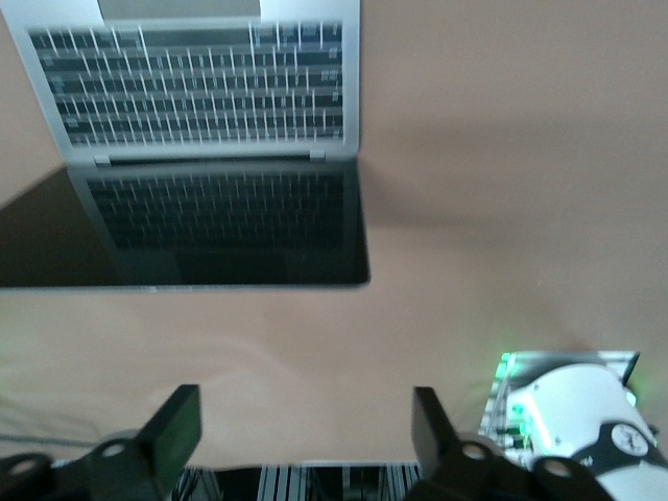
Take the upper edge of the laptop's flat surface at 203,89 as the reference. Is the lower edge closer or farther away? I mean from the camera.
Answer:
Farther away.
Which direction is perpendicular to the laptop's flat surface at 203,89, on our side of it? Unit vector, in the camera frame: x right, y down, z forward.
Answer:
(0.00, 0.53, -0.85)
